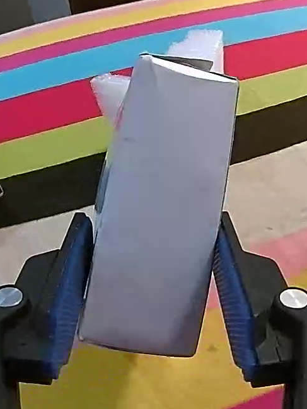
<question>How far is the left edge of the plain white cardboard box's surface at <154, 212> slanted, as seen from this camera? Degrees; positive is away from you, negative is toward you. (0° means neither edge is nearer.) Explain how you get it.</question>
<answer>Normal (right, down, forward): (0.16, 0.01, -0.99)
Result: -9</answer>
